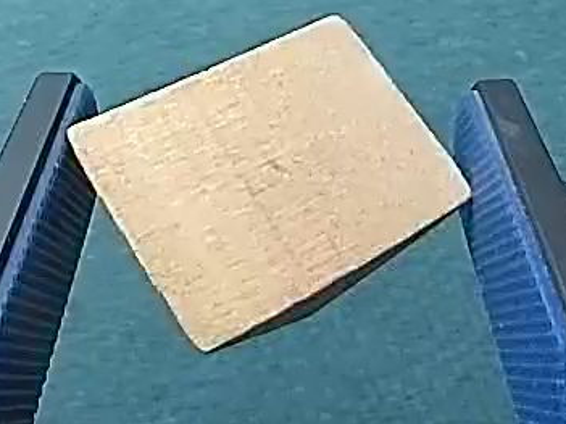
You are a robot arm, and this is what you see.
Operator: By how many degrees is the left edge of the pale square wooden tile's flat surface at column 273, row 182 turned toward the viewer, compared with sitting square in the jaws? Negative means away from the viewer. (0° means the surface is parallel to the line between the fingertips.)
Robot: 5
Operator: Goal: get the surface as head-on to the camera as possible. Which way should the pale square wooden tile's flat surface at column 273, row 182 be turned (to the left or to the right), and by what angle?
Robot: Turn it left by 6 deg.
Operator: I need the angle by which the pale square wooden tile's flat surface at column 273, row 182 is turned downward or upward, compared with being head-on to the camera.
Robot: Up by 24 deg.
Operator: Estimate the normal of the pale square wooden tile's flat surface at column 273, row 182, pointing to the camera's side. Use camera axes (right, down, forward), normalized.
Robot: x=0.11, y=-0.38, z=-0.92
